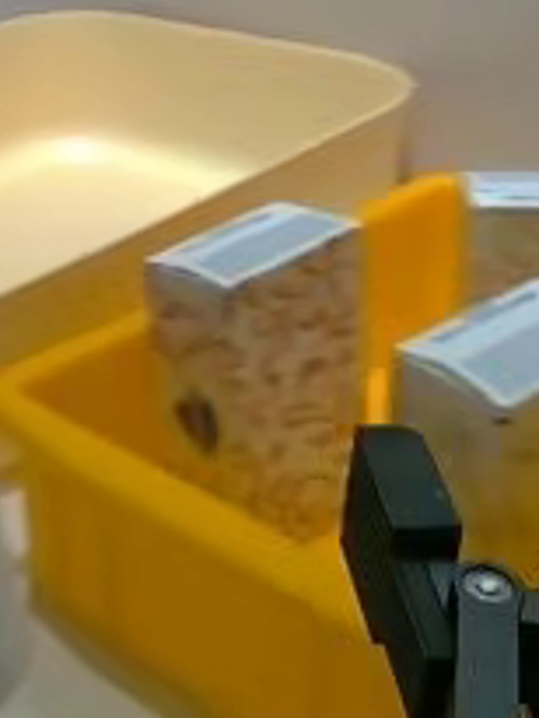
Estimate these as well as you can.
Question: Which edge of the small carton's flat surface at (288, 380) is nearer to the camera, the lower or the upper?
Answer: Upper

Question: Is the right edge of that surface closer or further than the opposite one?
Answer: Further

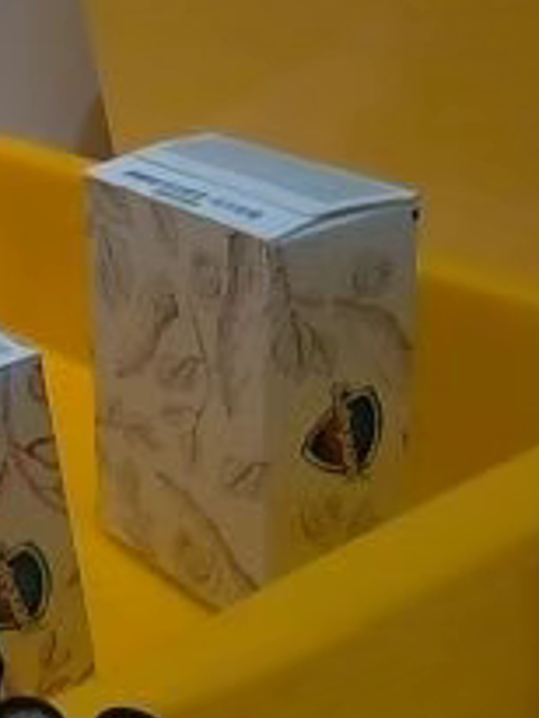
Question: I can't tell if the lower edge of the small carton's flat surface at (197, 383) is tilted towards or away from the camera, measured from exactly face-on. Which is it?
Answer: Away

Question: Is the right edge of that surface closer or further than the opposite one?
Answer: Closer

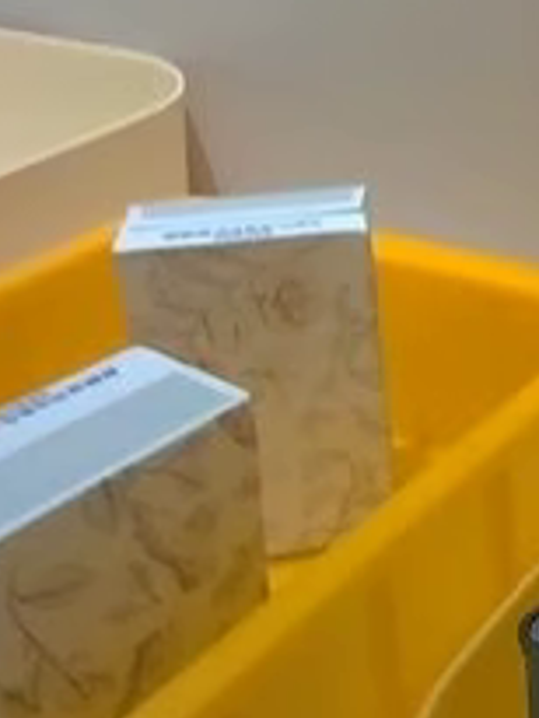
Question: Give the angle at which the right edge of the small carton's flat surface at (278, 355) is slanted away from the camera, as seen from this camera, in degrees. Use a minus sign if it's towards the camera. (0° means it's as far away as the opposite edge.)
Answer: -1

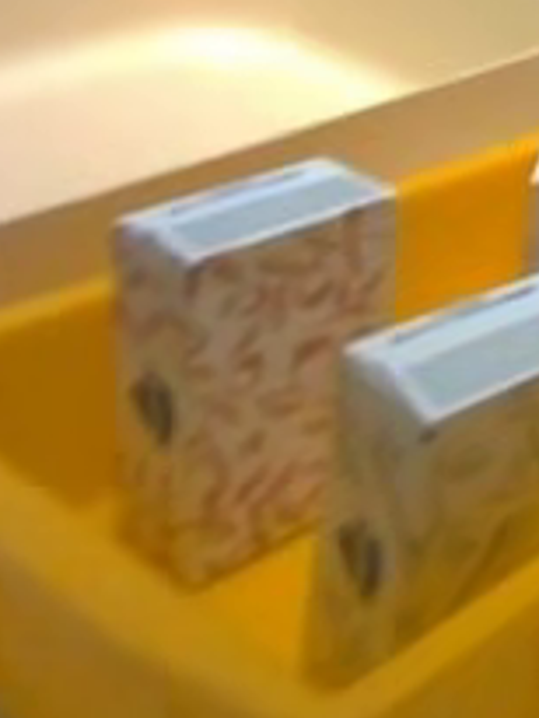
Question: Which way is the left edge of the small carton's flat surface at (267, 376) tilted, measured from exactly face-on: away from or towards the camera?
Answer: Towards

